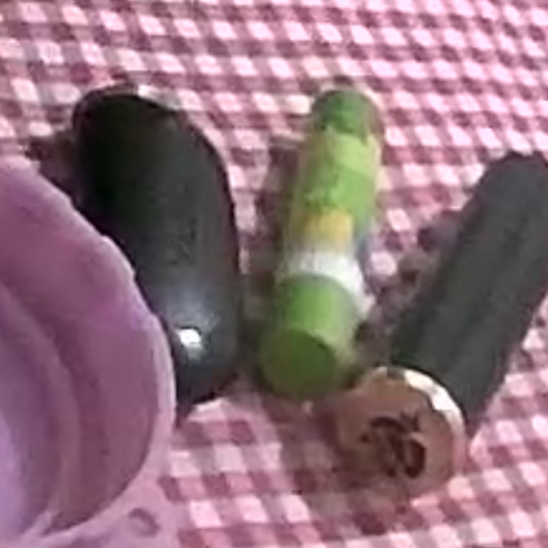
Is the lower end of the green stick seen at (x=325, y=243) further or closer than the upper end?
closer

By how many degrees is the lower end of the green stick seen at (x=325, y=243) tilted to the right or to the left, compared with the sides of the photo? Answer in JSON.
{"direction": "left", "degrees": 10}

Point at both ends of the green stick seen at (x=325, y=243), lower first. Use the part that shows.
(x=294, y=402) and (x=349, y=84)

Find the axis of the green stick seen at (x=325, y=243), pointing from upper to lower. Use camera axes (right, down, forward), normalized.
[-0.15, 0.69, -0.71]

